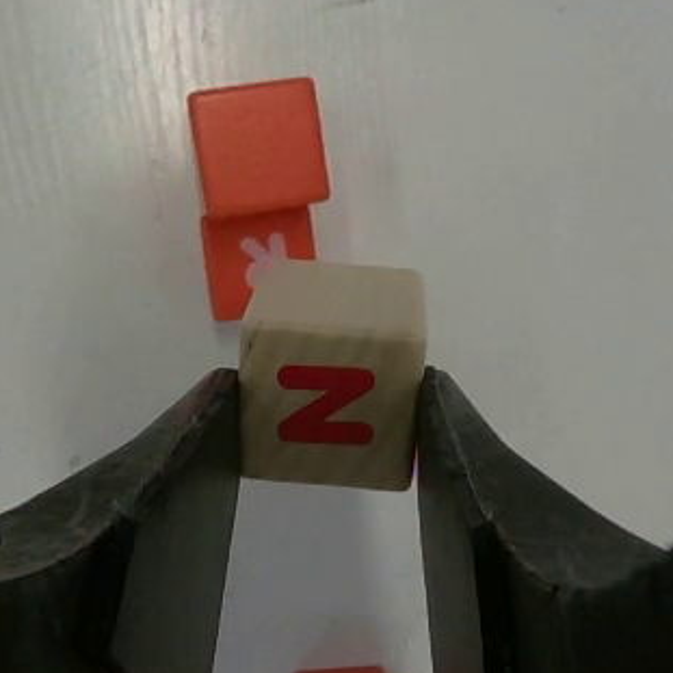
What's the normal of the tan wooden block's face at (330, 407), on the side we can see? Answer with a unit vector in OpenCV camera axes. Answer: (-0.01, 0.38, -0.93)
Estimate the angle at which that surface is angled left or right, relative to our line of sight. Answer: 1 degree left
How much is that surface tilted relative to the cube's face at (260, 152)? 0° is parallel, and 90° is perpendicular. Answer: 17 degrees
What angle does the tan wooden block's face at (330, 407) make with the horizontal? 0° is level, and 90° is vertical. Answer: 16 degrees
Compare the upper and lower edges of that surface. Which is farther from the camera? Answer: The lower edge
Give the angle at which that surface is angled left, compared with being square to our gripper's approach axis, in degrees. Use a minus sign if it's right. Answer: -2
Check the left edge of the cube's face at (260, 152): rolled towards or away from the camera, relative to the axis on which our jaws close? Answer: Towards the camera
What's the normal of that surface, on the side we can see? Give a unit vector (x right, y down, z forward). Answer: (0.17, 0.15, -0.97)
